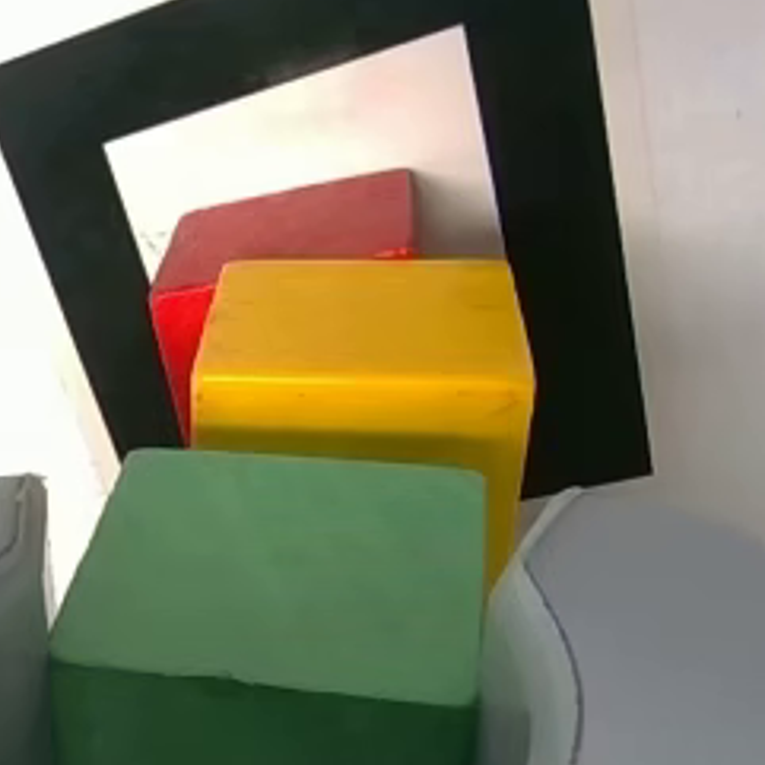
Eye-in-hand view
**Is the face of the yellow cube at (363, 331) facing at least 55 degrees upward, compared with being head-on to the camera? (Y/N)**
Y

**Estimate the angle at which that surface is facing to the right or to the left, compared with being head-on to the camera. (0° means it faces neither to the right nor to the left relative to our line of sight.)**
2 degrees to the left

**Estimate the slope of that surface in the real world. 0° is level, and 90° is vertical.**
88 degrees

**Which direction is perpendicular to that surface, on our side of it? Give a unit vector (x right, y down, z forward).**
[0.00, -0.89, -0.46]

